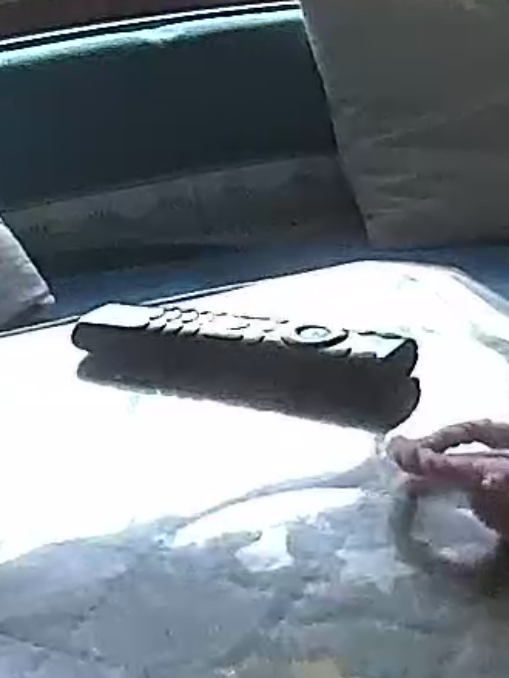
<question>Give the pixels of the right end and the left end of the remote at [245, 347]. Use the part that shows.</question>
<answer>[416, 364] and [72, 335]</answer>
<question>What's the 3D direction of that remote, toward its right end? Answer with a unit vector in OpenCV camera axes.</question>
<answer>(0.86, 0.06, -0.50)</answer>
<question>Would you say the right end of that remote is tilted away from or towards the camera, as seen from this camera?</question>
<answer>Towards the camera.</answer>
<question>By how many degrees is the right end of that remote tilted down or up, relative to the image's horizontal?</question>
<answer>Down by 5 degrees.</answer>
